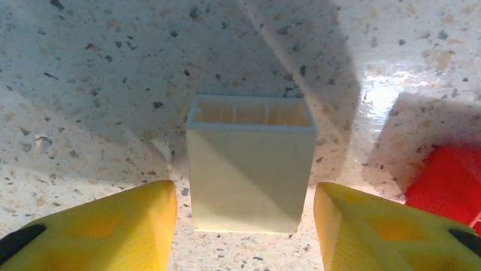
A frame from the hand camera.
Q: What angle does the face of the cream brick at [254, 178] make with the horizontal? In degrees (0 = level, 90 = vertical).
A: 2°.
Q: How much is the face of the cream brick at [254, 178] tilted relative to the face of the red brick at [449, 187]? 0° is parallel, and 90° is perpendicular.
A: 88°.
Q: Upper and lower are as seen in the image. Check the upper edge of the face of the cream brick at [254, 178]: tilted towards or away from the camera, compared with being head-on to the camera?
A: Towards.
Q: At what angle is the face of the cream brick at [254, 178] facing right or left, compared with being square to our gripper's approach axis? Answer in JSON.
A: {"direction": "none", "degrees": 0}
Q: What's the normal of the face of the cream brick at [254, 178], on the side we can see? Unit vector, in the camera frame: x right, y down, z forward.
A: x=-0.01, y=0.57, z=-0.82
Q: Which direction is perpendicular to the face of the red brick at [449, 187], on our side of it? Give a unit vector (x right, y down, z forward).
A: x=-0.97, y=-0.23, z=-0.10
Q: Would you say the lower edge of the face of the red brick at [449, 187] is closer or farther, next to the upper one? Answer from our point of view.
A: Closer.
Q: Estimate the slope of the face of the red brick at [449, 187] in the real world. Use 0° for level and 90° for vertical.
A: 88°.
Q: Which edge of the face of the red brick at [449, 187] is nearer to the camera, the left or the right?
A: The right edge.
